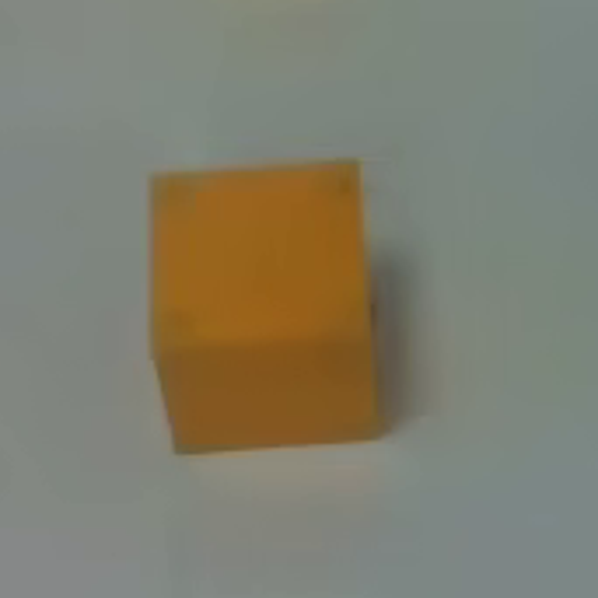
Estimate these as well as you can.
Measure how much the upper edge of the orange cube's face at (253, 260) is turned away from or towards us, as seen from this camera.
36° away
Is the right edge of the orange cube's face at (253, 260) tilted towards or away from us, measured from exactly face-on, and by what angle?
6° towards
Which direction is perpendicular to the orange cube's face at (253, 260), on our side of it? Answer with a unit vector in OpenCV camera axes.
x=-0.07, y=-0.58, z=-0.81
